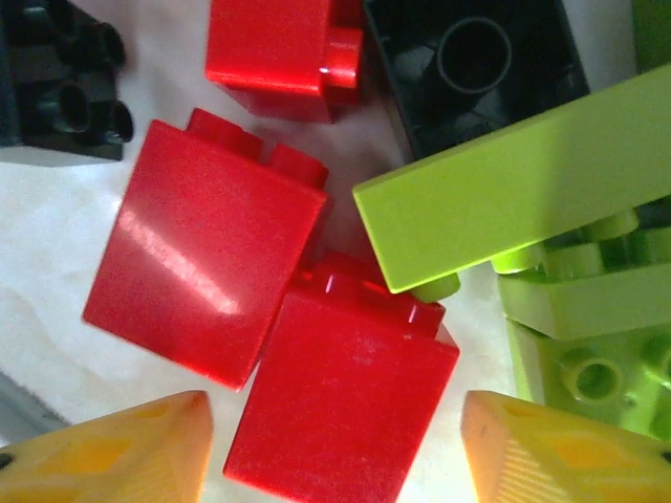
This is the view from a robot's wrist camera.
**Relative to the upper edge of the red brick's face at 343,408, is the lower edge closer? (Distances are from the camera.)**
No

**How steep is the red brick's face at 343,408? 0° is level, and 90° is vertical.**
1 deg

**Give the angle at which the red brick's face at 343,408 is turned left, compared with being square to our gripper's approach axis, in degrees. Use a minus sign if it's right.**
4

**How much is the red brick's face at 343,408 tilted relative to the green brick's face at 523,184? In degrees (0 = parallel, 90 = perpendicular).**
1 deg

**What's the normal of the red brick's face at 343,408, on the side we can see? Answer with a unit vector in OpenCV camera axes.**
[-0.07, 0.13, -0.99]

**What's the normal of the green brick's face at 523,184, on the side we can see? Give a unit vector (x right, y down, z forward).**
[-0.06, 0.11, -0.99]

